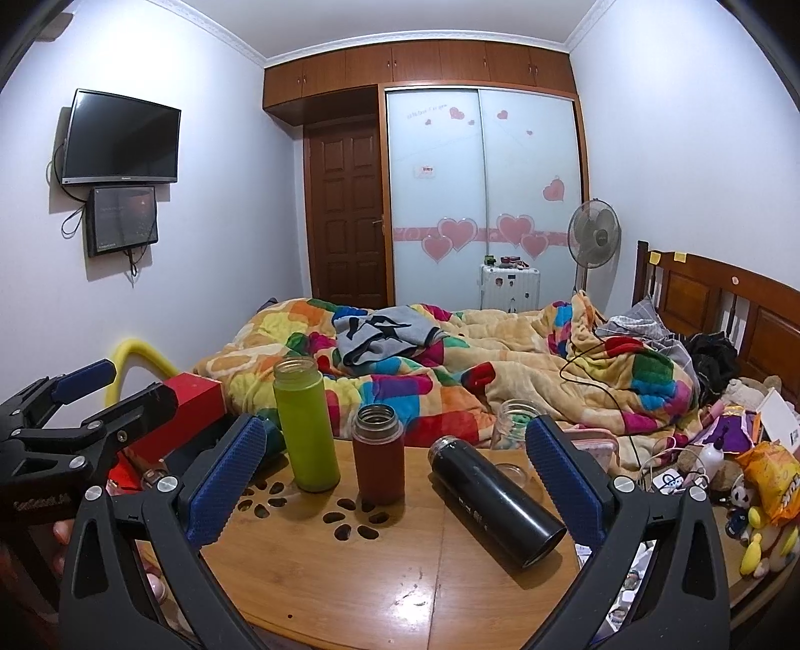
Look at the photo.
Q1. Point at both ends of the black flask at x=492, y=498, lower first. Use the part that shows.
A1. x=547, y=553 and x=437, y=440

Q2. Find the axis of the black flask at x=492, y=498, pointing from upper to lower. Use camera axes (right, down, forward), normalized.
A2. (0.41, 0.26, -0.87)

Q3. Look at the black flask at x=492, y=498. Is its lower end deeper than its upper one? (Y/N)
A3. N

